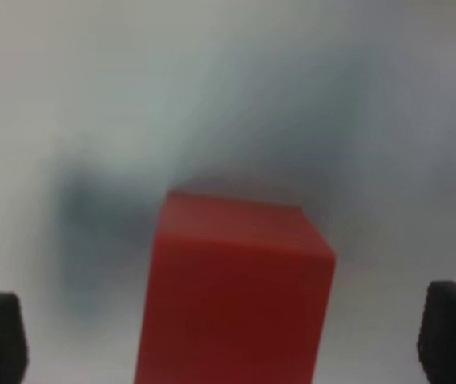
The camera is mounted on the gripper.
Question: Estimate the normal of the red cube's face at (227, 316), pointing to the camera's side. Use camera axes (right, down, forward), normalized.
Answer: [0.07, 0.20, -0.98]

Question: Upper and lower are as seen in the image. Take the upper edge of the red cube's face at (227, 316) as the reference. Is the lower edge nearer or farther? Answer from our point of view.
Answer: farther

